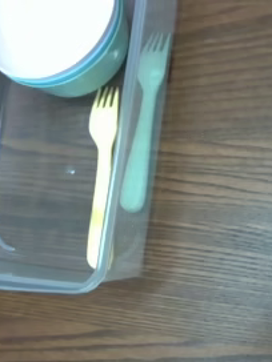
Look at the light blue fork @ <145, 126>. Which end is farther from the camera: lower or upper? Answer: the upper end
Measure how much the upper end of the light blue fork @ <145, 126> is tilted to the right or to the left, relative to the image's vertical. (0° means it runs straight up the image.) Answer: 8 deg to the right
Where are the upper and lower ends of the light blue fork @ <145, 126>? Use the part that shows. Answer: <158, 32> and <132, 212>
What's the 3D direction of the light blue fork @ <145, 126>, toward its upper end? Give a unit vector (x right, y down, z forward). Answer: x=0.15, y=-0.97, z=0.20
